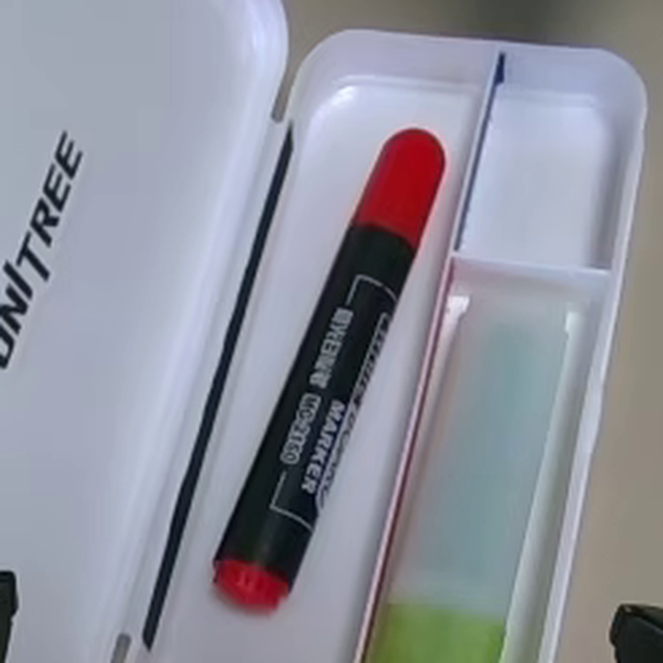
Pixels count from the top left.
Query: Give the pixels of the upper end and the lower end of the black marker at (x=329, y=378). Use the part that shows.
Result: (x=428, y=132) and (x=239, y=604)
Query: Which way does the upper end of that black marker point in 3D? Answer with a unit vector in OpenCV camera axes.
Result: [0.33, -0.81, 0.49]
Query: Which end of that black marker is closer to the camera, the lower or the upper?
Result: Lower
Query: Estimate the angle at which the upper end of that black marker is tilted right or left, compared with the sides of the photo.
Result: Right by 22 degrees
